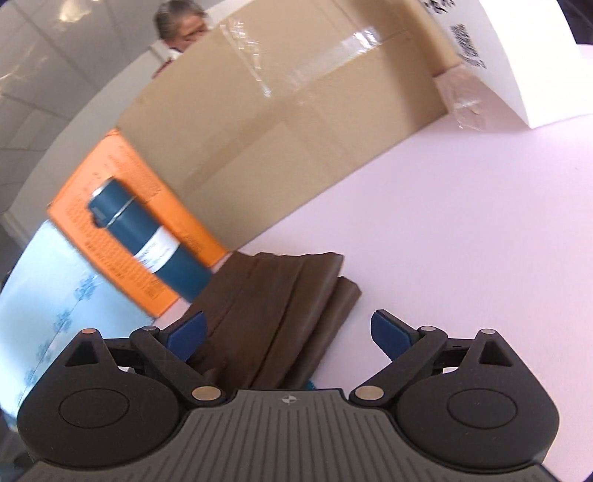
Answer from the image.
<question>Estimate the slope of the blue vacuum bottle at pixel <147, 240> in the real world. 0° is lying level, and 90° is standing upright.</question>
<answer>88°</answer>
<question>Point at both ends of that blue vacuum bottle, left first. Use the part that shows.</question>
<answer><97, 187> and <201, 290></answer>
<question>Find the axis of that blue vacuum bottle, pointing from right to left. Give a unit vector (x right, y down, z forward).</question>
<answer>[-0.56, -0.68, -0.47]</answer>
